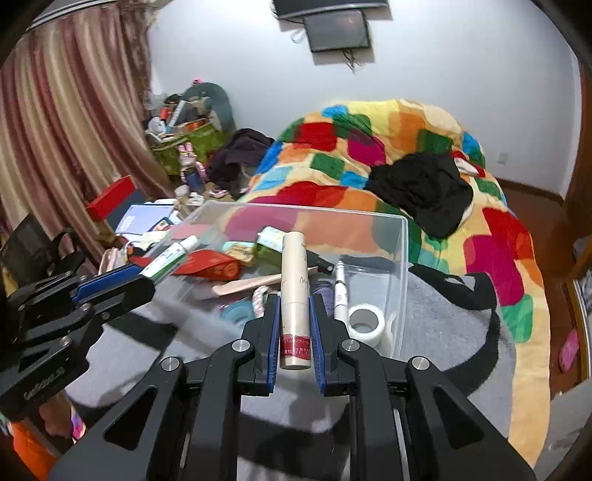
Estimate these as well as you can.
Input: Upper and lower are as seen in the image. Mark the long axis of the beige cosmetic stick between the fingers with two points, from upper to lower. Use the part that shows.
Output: (293,231) and (297,370)
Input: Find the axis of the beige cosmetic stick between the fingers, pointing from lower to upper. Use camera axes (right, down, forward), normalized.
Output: [-0.03, -0.68, 0.73]
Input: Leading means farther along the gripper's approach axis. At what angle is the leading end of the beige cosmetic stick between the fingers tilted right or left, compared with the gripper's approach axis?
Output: Left by 1 degree
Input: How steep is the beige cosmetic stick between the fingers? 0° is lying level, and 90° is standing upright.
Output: 7 degrees
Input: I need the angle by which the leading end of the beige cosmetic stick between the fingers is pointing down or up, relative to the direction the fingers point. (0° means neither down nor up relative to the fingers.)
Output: Up by 29 degrees
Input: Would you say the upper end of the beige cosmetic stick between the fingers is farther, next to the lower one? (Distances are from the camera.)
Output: Yes
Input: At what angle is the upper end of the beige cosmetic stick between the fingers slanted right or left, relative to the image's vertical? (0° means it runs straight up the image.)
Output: Left by 2 degrees
